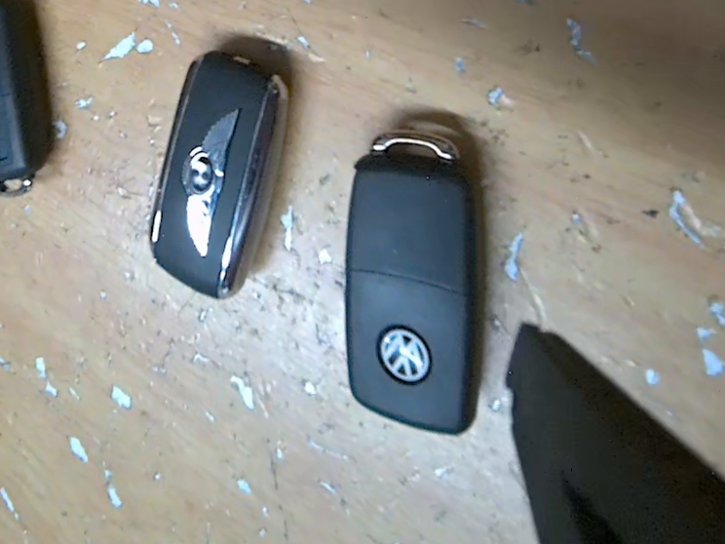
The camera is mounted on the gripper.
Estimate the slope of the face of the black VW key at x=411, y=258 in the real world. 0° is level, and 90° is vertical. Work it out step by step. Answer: Normal (right, down, forward): x=-0.28, y=0.29, z=-0.91
Up: x=-0.27, y=0.30, z=-0.91
Result: 1°
